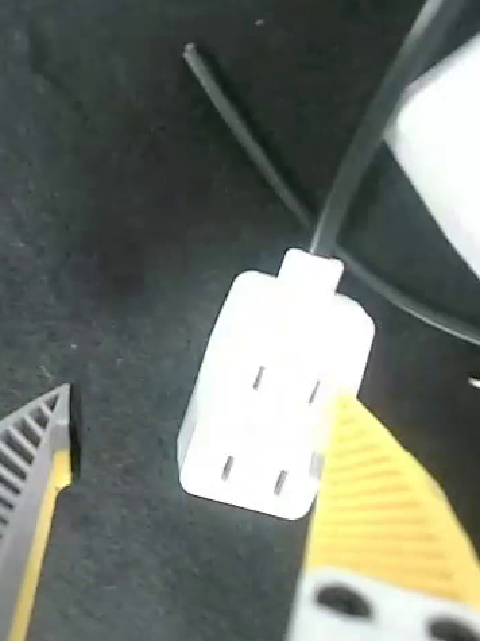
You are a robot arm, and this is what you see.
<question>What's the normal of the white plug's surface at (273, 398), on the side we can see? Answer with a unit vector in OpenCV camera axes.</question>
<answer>(0.12, 0.05, -0.99)</answer>
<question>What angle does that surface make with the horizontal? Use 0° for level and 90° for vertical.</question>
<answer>15°.</answer>
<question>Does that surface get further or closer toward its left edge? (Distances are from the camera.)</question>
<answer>Closer.</answer>
